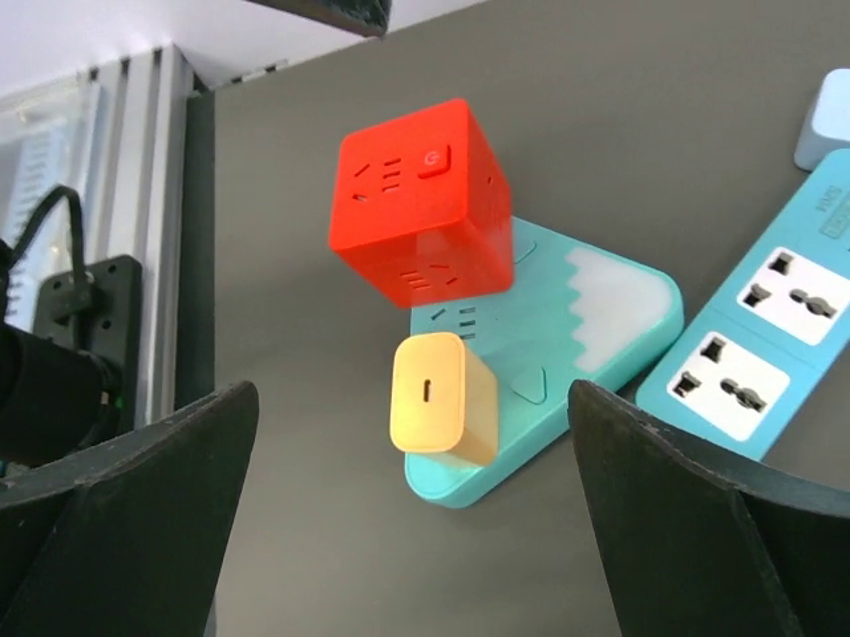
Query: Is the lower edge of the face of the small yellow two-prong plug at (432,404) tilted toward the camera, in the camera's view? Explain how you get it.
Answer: Normal (right, down, forward): (-0.27, -0.37, -0.89)
Result: Yes
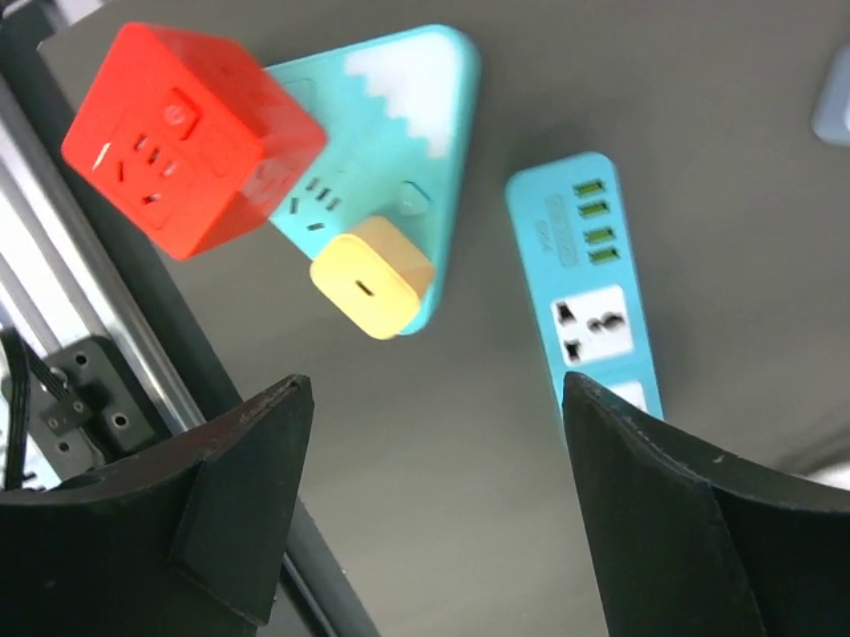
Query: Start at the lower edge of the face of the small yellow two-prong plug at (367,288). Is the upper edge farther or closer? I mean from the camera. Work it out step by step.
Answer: Normal (right, down, forward): (-0.09, 0.33, -0.94)
Result: Closer
